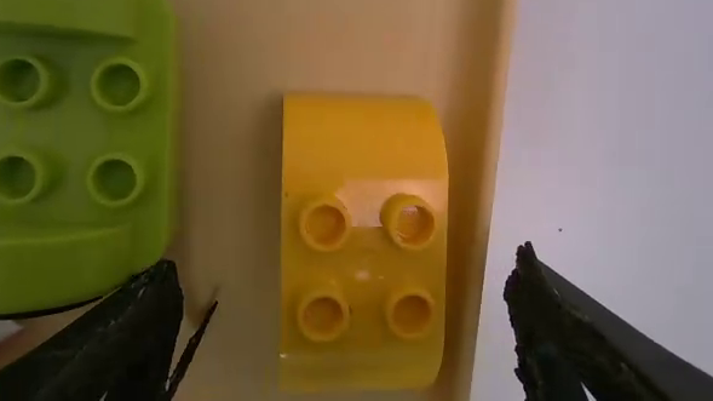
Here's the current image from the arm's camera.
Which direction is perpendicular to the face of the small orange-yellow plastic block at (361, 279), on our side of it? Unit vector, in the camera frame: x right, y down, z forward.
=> (0.17, 0.19, -0.97)
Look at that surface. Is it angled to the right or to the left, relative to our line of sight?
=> To the right.
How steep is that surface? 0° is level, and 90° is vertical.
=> 1°.
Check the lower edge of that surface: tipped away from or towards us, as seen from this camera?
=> Away from us.
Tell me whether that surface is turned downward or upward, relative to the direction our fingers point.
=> Upward.
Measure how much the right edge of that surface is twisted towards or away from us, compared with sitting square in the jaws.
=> Away from us by 7°.
